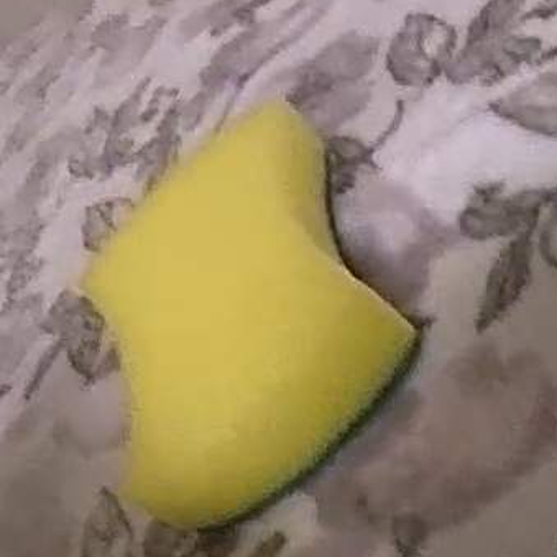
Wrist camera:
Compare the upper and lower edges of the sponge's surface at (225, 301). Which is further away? The upper edge.
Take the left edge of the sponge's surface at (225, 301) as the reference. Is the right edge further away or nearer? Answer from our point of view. Nearer.
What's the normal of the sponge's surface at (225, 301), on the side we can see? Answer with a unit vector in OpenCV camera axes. [-0.57, -0.45, -0.69]
